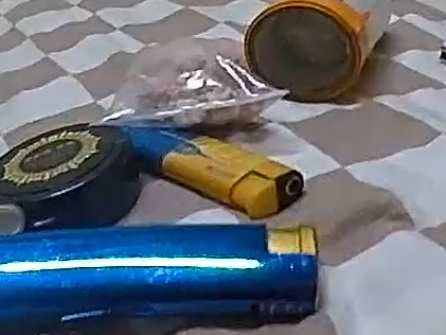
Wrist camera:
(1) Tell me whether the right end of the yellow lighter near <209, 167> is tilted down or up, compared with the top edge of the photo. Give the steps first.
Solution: Ends: right <297, 204>; left <121, 134>
Result: down
